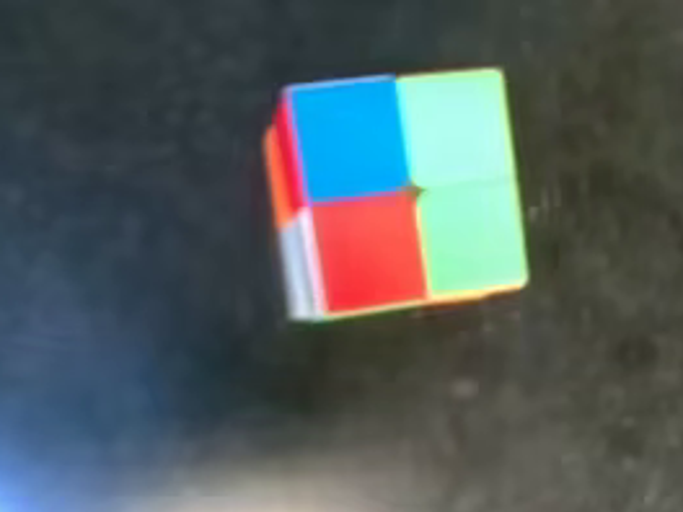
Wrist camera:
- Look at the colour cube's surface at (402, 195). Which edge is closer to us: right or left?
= the left edge
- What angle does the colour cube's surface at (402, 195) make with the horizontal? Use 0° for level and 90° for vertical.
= 1°
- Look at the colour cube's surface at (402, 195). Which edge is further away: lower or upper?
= the upper edge
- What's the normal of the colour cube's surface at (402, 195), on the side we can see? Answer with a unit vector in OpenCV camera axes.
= x=0.16, y=-0.12, z=-0.98
